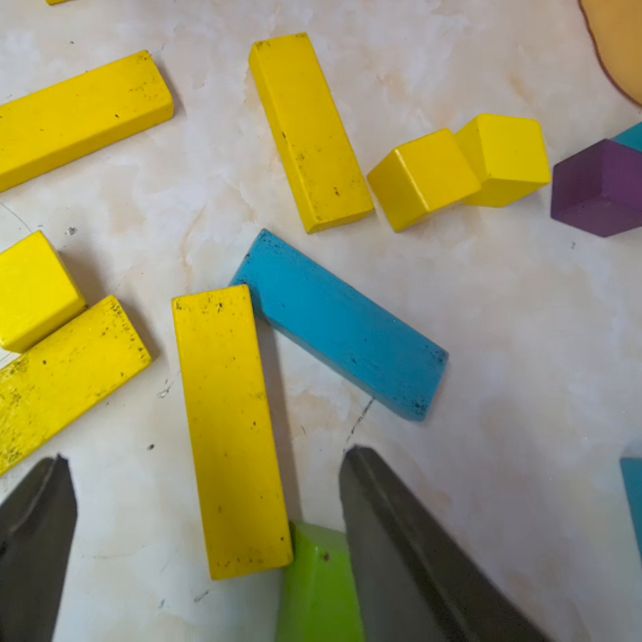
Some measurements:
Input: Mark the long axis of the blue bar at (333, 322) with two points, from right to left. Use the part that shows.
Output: (436, 399) and (245, 256)
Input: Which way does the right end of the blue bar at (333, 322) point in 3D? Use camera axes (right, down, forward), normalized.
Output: (0.80, 0.56, 0.21)
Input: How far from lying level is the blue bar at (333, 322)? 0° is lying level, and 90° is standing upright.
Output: 0°.
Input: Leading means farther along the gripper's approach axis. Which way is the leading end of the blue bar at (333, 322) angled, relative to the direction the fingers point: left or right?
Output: Left.
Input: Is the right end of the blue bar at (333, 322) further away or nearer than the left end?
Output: Further away.
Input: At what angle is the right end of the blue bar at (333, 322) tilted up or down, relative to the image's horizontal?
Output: 37° down.
